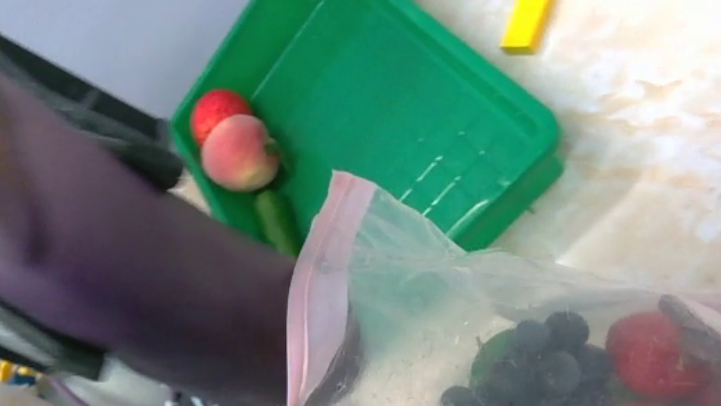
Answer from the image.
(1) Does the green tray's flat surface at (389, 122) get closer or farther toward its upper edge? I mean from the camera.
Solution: Farther
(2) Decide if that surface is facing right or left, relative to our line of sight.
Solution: Left
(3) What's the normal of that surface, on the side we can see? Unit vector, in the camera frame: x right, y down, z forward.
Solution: [-0.60, -0.33, -0.73]
